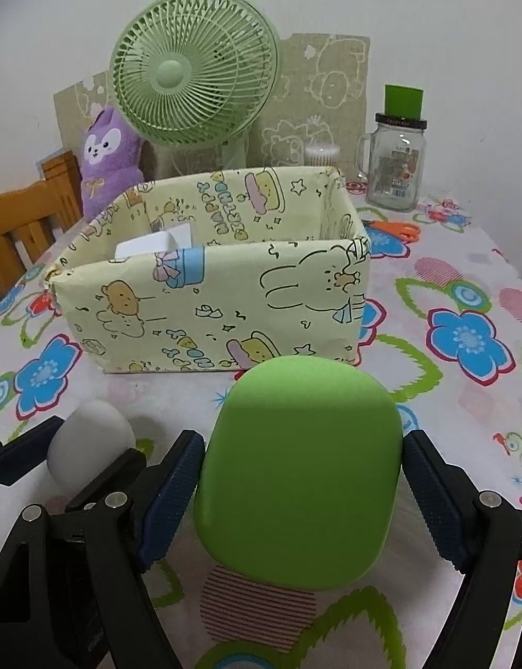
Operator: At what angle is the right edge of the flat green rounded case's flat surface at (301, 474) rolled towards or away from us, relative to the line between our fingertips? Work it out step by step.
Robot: Normal (right, down, forward): [-0.12, -0.58, -0.81]
Line between the fingertips: [0.99, 0.00, -0.13]
Result: 1° towards
